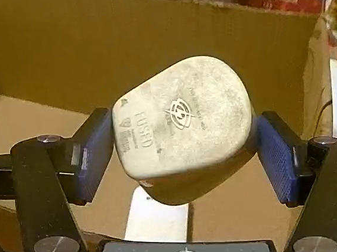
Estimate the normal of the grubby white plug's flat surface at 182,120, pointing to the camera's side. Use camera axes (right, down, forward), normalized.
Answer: x=-0.38, y=-0.33, z=-0.86
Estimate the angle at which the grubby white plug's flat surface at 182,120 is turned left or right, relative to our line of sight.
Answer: Left by 22 degrees.
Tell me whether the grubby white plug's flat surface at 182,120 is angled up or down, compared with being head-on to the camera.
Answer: Up.
